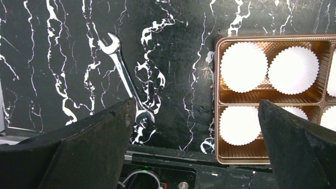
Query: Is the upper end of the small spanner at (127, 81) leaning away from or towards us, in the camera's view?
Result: Towards.
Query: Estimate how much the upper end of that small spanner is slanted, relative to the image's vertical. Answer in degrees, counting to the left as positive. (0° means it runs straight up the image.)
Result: 25
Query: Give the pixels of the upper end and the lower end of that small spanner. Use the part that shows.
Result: (105, 33) and (149, 126)
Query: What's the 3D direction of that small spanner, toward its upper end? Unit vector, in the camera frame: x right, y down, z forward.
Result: x=-0.37, y=-0.87, z=-0.33
